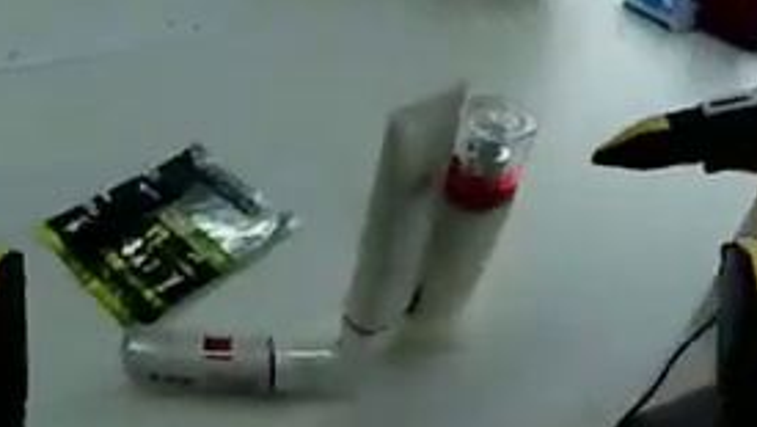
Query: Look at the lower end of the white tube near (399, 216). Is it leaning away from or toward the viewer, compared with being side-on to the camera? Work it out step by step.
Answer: Ends: lower (363, 353); upper (432, 77)
Axis, upper to lower (right, down, forward): [-0.16, 0.76, 0.63]
Result: away from the viewer
